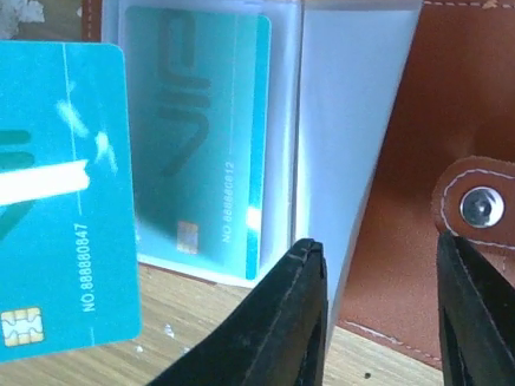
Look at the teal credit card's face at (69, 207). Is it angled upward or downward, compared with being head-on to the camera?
down
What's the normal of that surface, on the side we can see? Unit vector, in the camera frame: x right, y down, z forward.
(0.19, 0.35, -0.92)
